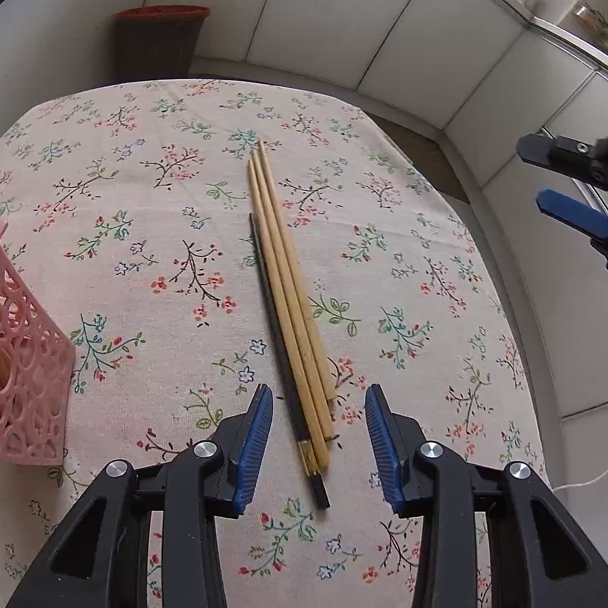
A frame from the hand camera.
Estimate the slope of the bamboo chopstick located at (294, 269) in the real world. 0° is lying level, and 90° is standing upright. 0 degrees.
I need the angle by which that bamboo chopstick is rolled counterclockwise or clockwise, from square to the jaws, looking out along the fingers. 19 degrees counterclockwise.
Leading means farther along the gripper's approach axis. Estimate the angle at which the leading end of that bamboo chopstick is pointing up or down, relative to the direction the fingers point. 55 degrees up.
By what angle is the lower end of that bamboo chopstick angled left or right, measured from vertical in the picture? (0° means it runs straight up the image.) 16 degrees right.
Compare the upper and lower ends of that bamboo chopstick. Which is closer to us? Lower.
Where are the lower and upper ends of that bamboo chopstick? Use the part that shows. (333, 400) and (258, 139)
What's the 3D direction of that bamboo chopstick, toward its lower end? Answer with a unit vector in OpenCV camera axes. [0.26, 0.89, -0.39]
